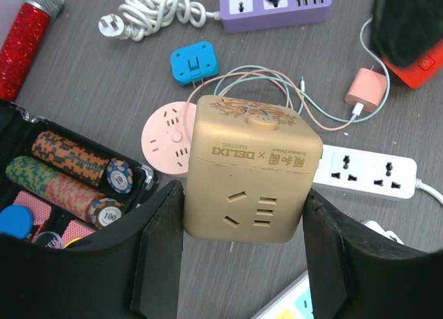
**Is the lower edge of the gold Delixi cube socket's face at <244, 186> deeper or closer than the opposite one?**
Deeper

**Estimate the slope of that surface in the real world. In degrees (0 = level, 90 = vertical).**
42°

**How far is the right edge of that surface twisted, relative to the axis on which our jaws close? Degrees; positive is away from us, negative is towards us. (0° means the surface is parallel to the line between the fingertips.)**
7

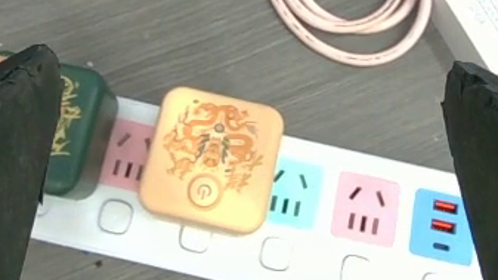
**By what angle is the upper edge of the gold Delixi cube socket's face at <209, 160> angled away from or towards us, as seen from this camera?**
8° away from us

